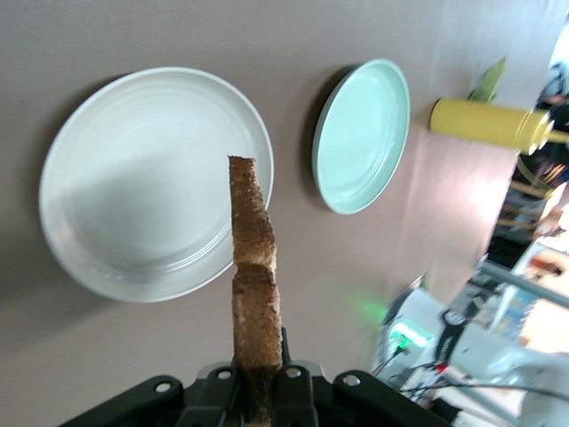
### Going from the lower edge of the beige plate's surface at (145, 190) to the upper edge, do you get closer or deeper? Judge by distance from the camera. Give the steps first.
Normal (right, down, forward): (0.71, 0.32, -0.63)
Result: Closer

